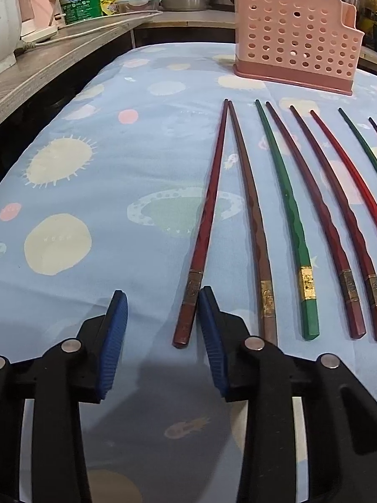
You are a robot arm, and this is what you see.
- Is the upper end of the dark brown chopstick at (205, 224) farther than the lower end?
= yes
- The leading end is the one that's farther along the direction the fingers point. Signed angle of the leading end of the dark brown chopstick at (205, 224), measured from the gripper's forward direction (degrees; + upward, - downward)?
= 39
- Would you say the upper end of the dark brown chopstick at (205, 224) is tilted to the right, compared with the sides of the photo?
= yes
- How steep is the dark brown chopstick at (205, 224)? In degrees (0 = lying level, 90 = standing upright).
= 0°
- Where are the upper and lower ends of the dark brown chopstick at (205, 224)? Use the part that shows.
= (226, 99) and (178, 348)
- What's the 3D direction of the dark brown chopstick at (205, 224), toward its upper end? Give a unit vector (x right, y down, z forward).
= (0.20, -0.84, 0.51)
